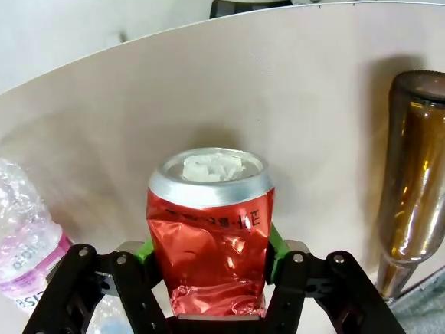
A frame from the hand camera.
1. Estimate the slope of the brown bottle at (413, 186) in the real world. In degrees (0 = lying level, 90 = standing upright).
6 degrees.
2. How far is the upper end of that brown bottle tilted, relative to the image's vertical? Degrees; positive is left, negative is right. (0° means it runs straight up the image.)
-5
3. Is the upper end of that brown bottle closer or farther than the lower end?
Closer.
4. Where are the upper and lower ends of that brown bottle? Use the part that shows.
(412, 71) and (392, 299)
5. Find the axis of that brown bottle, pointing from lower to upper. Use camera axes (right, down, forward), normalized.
(-0.29, -0.86, -0.43)
